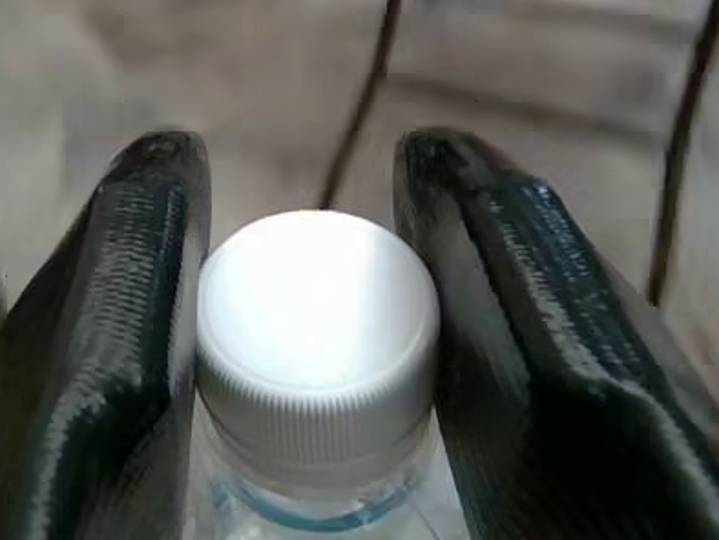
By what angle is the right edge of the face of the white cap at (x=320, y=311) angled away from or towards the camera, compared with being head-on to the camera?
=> 0°
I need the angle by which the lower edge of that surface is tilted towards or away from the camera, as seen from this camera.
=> towards by 40°
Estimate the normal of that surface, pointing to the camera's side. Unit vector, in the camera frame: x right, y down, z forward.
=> (0.03, -0.68, -0.73)
